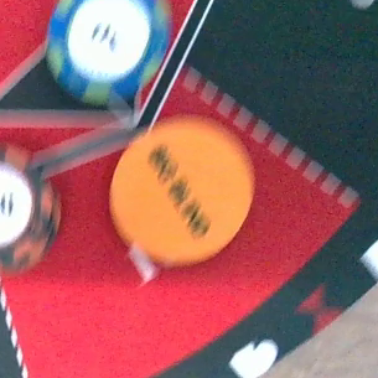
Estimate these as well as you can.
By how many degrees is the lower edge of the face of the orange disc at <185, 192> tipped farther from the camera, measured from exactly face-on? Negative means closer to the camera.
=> -6
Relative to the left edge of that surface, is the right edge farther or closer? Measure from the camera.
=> Farther
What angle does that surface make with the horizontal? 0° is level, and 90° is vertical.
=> 1°
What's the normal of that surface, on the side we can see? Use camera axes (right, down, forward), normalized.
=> (0.24, -0.10, -0.97)
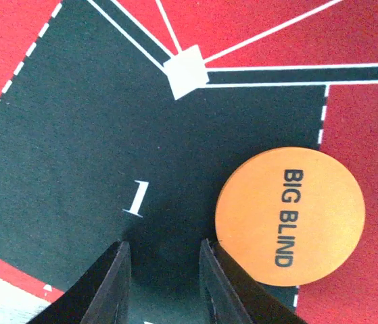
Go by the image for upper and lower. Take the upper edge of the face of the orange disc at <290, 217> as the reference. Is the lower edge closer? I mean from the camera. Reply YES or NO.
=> NO
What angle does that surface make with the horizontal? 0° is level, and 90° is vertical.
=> 2°
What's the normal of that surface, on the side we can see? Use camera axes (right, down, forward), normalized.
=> (0.02, 0.19, -0.98)
